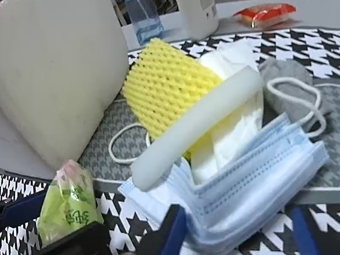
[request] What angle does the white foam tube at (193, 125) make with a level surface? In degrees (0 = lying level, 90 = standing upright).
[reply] 15°.
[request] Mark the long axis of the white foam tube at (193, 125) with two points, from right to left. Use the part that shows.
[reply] (257, 72) and (131, 182)
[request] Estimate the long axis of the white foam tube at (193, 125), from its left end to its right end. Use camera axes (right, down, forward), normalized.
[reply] x=0.74, y=-0.66, z=-0.11
